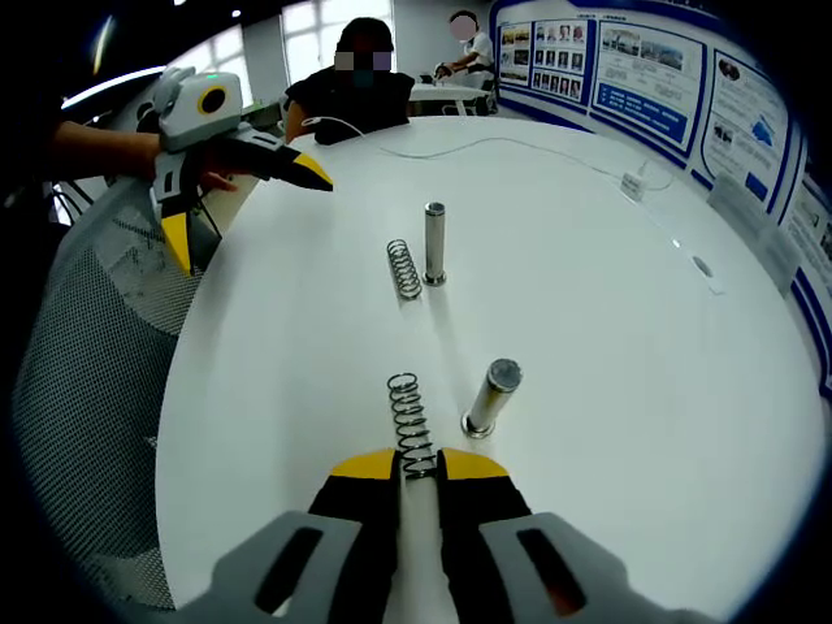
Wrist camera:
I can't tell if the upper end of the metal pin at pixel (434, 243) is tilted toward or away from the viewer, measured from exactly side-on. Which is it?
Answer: Toward
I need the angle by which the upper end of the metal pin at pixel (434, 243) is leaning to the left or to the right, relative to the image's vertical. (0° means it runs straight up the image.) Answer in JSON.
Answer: {"direction": "none", "degrees": 0}
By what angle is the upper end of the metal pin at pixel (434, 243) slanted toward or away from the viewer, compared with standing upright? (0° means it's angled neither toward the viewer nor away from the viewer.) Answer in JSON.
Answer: {"direction": "toward", "degrees": 1}
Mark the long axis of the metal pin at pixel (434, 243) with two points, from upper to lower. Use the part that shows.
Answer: (434, 202) and (434, 285)
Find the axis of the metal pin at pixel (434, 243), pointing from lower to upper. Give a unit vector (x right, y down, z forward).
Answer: x=-0.05, y=-0.62, z=-0.78
